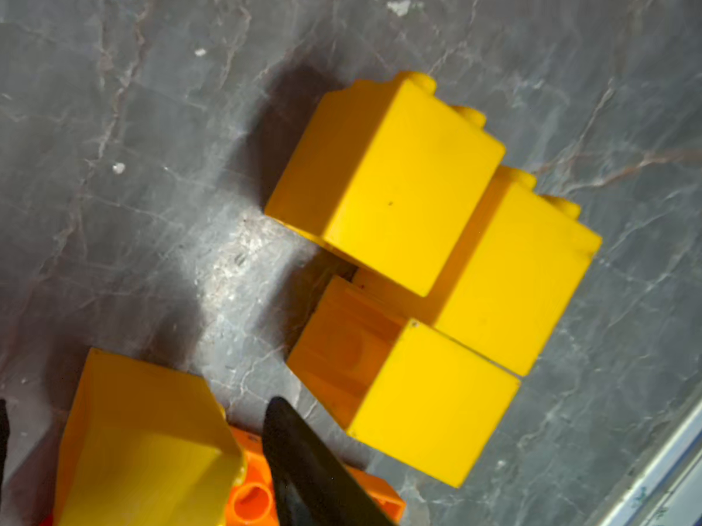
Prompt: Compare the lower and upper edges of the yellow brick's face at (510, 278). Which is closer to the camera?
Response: upper

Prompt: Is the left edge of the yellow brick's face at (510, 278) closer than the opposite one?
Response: yes

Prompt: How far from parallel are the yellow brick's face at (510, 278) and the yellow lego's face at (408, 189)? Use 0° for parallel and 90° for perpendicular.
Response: 1°

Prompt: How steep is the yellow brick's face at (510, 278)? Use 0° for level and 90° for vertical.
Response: 1°

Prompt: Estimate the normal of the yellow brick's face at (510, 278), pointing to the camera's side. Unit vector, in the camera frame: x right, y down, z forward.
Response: (0.55, 0.27, -0.79)

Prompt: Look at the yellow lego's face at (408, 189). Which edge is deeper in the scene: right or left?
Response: right

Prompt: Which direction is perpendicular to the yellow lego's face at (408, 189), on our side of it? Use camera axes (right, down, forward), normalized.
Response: (0.57, 0.27, -0.78)

